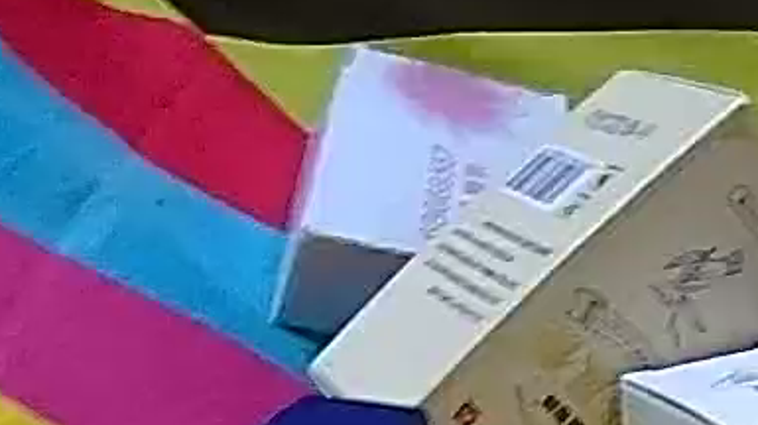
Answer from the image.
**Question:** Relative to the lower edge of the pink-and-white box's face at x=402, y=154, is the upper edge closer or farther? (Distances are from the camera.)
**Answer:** Farther.

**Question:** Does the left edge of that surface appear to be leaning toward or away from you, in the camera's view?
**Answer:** Toward.

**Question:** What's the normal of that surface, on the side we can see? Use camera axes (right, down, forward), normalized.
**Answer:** [0.21, -0.75, -0.63]

